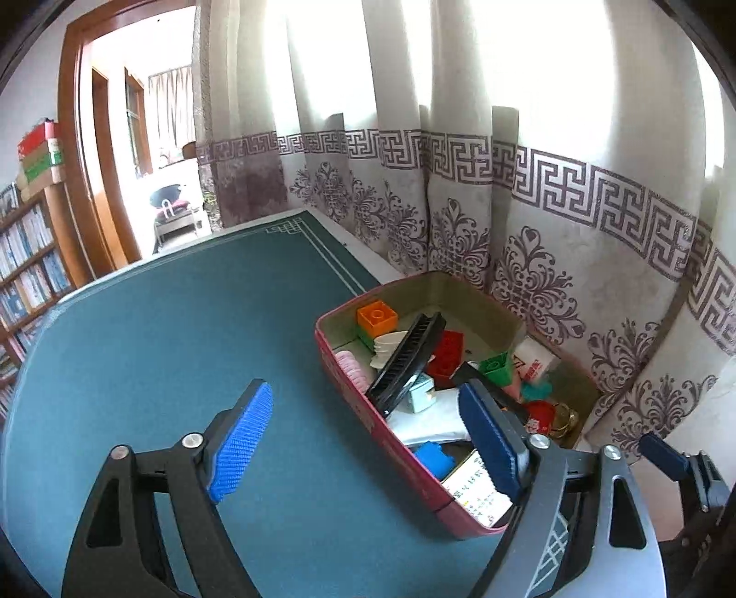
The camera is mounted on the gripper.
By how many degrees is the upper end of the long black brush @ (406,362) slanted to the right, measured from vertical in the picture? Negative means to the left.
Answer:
33
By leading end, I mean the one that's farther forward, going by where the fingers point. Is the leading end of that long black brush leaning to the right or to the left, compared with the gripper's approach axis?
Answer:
right
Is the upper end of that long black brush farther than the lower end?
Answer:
yep
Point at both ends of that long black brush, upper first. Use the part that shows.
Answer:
(438,311) and (373,411)
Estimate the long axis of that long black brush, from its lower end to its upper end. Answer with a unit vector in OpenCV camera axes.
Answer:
x=0.55, y=-0.65, z=0.52
